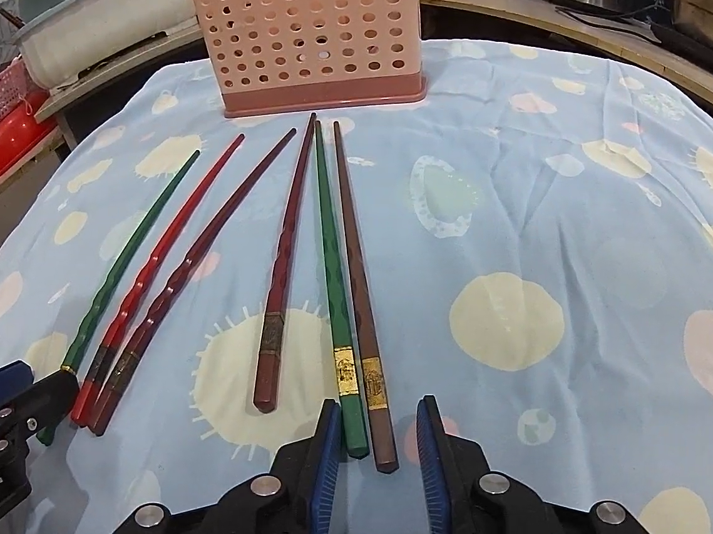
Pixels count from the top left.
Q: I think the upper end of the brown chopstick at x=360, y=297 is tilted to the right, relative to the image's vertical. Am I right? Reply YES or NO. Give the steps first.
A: Ends: upper x=335, y=122; lower x=388, y=473
Result: NO
